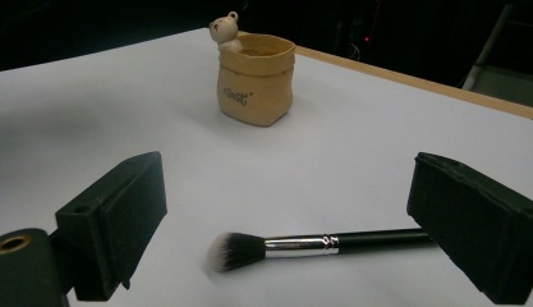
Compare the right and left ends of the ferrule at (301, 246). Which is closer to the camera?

left

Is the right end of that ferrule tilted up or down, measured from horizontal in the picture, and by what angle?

4 deg up

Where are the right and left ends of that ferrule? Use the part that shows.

(338, 243) and (265, 248)

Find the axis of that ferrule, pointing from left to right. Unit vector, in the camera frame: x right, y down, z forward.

x=1.00, y=-0.04, z=0.09

